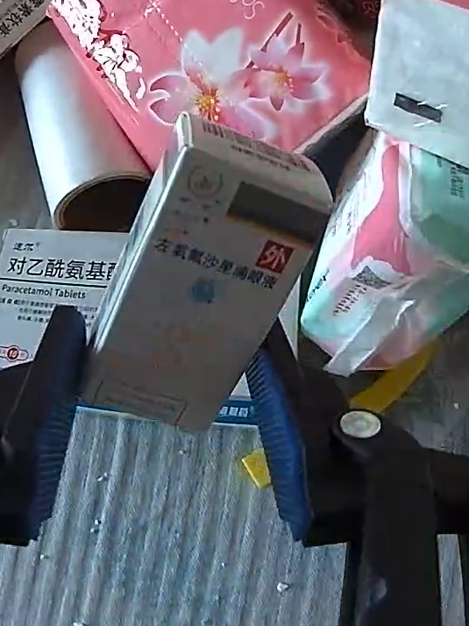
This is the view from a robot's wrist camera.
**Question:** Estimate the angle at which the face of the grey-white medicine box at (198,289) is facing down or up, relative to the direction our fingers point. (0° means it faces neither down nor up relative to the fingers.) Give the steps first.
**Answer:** Normal (right, down, forward): (0.03, 0.58, -0.82)
Fingers: (-0.13, -0.47, 0.87)
Result: Down by 7°.

